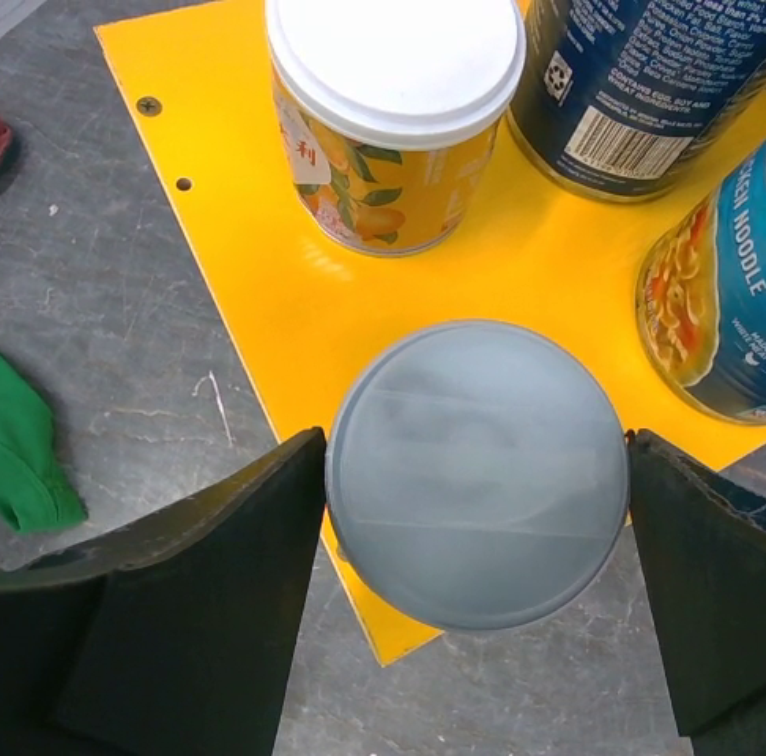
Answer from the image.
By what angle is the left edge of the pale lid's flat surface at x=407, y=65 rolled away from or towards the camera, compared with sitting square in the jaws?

towards the camera by 13°

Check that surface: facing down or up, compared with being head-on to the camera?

up

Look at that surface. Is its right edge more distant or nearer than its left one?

more distant

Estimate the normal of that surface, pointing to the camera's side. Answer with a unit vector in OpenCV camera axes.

x=0.07, y=-0.21, z=-0.98

